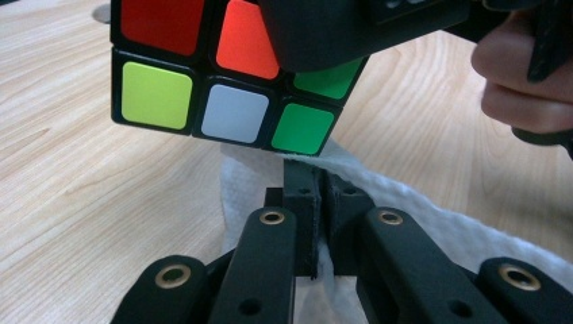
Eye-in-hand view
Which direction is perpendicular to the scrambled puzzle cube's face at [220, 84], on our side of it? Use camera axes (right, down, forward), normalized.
[0.17, 0.63, -0.75]

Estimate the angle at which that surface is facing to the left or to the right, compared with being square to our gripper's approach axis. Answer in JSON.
{"direction": "right", "degrees": 11}

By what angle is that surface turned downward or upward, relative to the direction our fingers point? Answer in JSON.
{"direction": "down", "degrees": 23}

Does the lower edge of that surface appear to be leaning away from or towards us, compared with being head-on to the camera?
away

